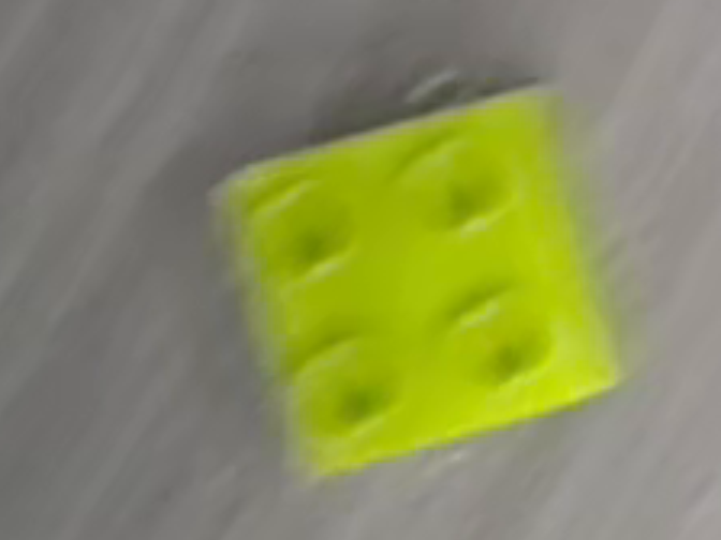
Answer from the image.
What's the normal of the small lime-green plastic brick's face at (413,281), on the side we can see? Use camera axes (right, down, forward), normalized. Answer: x=-0.28, y=0.04, z=-0.96
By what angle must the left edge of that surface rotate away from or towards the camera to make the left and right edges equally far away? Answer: Turn it 15° towards the camera.
